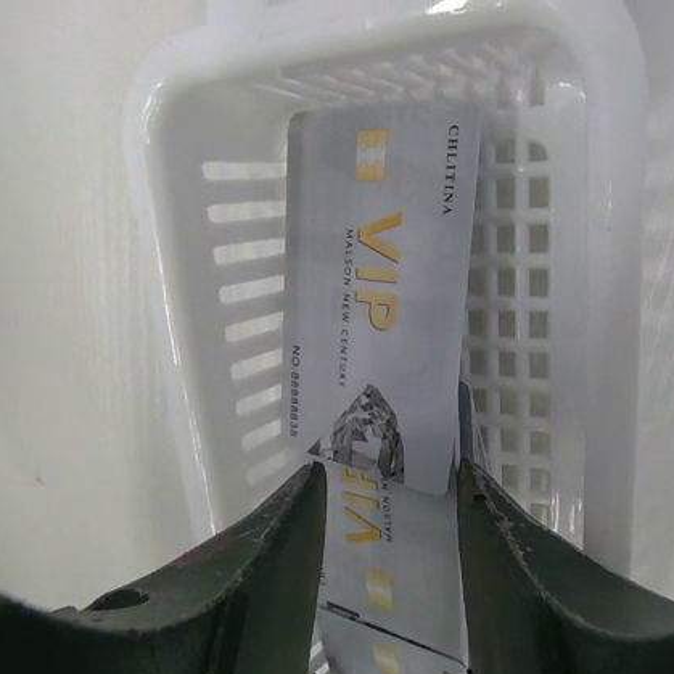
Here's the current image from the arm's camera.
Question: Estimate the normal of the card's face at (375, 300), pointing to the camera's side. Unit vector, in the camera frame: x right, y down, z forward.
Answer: [-0.57, 0.17, -0.81]

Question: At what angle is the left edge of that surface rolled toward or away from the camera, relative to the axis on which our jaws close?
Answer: 29 degrees away

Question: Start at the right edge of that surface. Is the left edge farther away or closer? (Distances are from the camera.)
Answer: Farther away

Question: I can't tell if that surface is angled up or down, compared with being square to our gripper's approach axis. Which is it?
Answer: Up

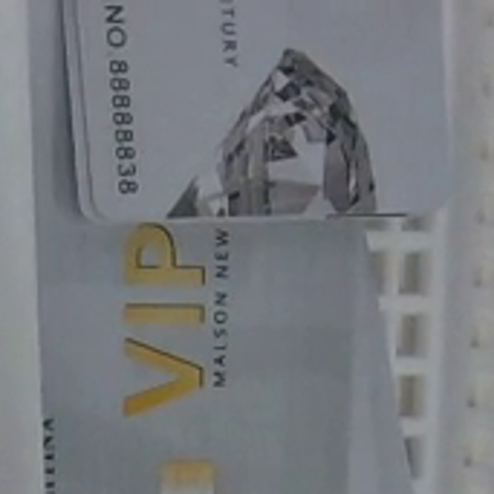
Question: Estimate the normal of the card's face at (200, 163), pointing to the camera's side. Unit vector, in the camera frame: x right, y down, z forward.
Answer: [0.55, -0.33, -0.77]

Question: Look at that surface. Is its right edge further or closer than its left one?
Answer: Further

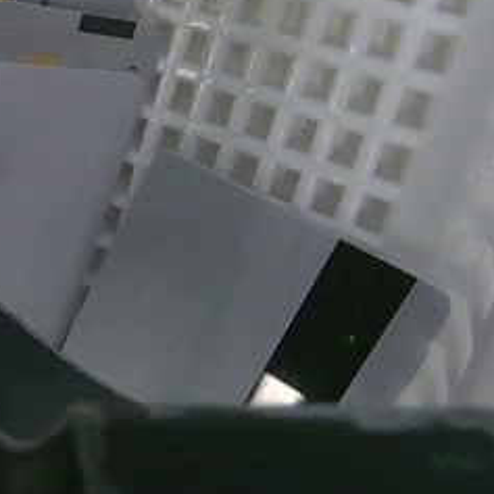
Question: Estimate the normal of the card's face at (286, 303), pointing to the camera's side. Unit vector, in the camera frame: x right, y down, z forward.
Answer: [-0.17, 0.17, -0.97]

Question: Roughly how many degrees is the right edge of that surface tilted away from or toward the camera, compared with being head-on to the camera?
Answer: 8 degrees toward

